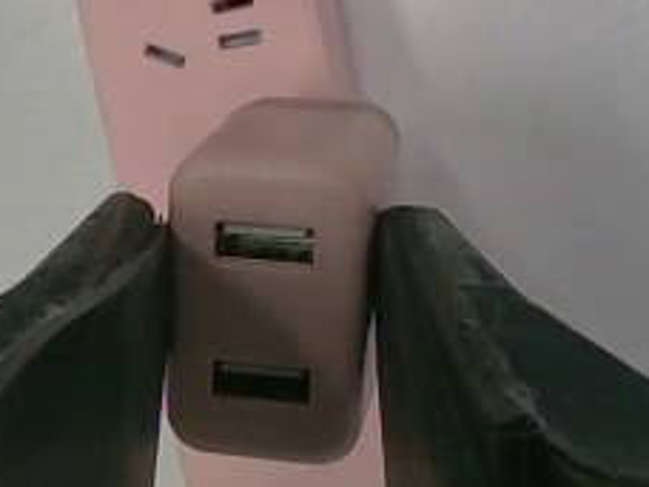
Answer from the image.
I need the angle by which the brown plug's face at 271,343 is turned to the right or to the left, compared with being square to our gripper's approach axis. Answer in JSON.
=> {"direction": "left", "degrees": 8}
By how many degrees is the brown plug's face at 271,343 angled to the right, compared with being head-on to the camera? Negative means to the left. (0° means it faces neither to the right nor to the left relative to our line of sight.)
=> -7
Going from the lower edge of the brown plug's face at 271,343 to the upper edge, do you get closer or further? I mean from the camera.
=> Closer
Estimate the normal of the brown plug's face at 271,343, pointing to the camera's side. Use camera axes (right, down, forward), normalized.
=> x=-0.08, y=0.28, z=-0.96
